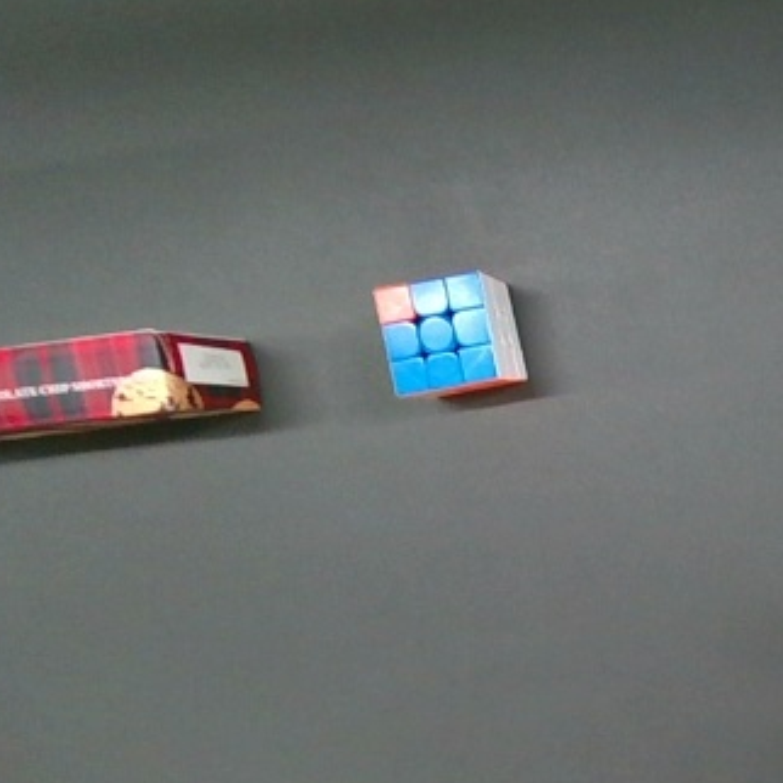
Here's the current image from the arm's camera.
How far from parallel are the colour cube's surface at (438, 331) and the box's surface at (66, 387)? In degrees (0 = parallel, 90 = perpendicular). 1 degree
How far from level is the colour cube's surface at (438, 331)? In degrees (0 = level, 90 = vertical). 2 degrees
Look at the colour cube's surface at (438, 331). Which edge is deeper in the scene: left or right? the left edge
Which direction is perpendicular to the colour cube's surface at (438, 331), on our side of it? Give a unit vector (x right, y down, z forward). x=-0.36, y=0.02, z=-0.93
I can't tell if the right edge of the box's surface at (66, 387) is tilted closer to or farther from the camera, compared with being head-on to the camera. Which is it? closer to the camera
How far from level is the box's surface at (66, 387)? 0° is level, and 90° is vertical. 3 degrees
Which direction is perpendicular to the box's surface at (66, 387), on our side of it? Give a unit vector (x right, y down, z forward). x=-0.35, y=0.03, z=-0.94
